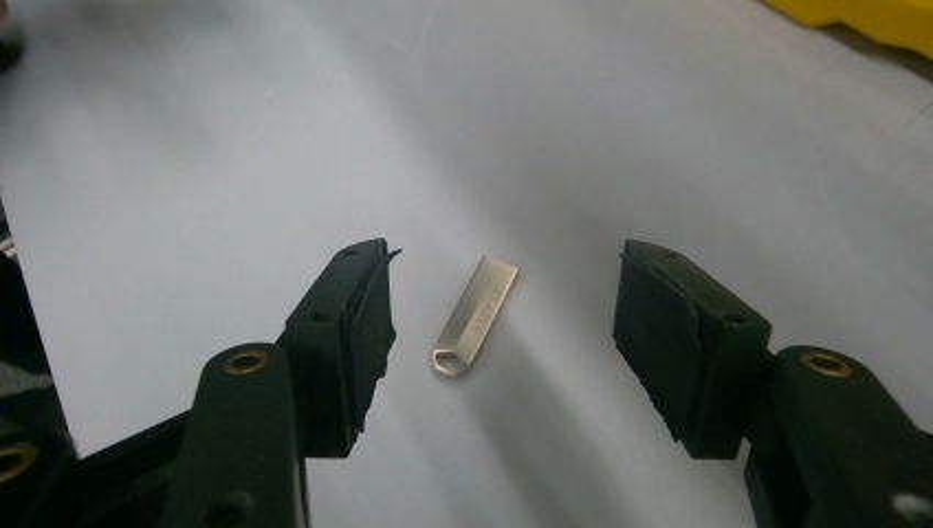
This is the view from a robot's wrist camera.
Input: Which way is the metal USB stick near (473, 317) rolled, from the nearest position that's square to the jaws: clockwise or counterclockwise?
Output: Clockwise
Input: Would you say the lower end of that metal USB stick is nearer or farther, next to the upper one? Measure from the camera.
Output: Nearer
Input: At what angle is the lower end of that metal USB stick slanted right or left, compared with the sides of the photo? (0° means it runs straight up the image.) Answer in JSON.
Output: {"direction": "left", "degrees": 27}
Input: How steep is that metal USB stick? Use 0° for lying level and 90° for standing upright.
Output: 2°
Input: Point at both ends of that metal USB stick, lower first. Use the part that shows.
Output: (443, 375) and (502, 260)
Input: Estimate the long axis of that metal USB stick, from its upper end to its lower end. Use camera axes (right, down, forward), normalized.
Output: x=-0.45, y=0.82, z=-0.35
